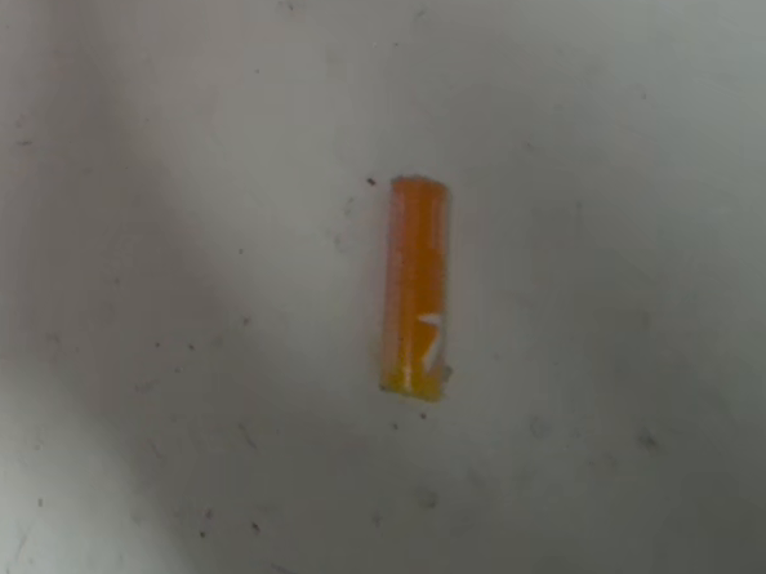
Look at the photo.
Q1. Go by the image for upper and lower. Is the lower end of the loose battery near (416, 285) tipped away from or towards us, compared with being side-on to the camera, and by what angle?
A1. 5 degrees towards

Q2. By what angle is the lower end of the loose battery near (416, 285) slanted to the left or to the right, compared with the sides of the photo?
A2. 1 degree right

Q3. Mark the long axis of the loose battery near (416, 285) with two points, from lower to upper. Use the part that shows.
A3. (417, 400) and (415, 176)

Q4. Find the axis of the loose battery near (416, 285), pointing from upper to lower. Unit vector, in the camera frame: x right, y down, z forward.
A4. [-0.08, 0.99, -0.09]

